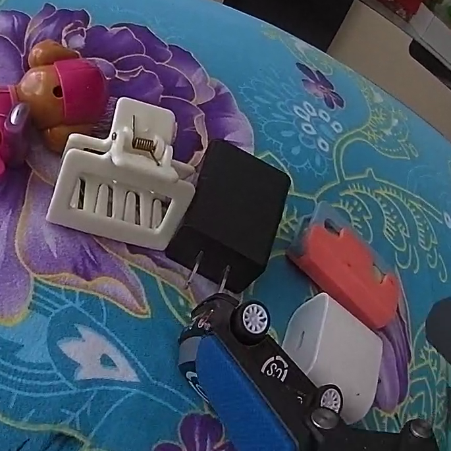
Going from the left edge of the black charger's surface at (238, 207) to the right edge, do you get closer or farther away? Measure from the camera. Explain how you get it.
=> Normal (right, down, forward): (0.38, -0.48, -0.79)
Result: farther away
